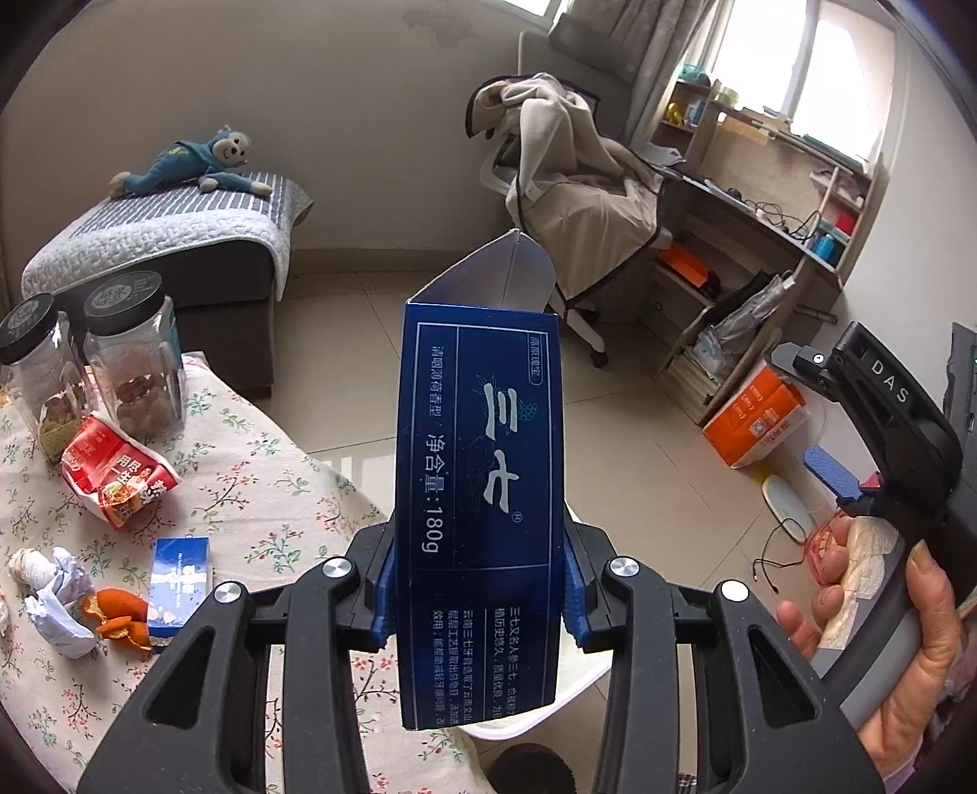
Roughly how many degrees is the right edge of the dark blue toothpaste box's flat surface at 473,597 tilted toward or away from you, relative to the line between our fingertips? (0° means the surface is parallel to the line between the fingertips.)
11 degrees away from me
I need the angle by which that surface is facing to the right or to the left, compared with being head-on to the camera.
12 degrees to the right
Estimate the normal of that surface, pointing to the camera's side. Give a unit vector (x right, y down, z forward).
(0.22, -0.09, -0.97)
